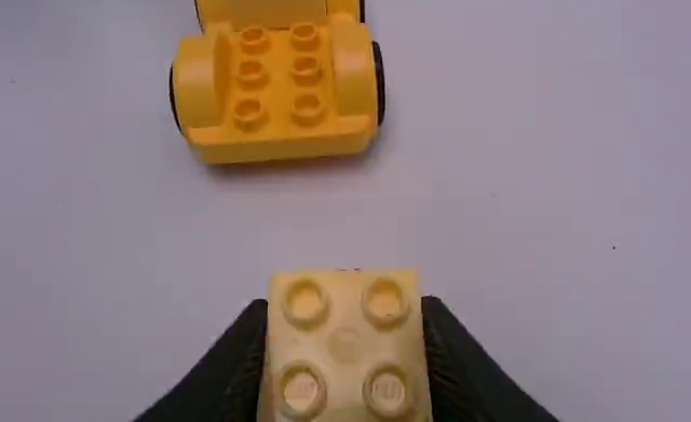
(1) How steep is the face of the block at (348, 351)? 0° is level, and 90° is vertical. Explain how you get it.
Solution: Normal (right, down, forward): x=-0.01, y=-0.43, z=-0.90
Up: x=-0.03, y=-0.49, z=-0.87
Result: 4 degrees
